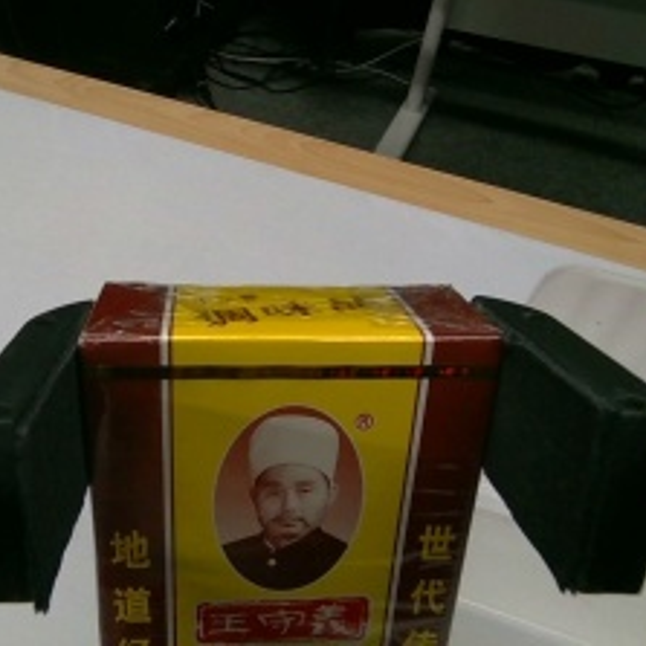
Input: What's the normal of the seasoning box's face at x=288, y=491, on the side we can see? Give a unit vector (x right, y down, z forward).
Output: x=0.18, y=0.32, z=-0.93
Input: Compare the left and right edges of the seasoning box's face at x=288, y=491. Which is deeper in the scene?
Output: right
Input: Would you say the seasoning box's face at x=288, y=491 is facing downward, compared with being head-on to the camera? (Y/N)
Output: Y
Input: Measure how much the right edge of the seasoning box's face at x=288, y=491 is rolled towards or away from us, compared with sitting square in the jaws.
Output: 2° away
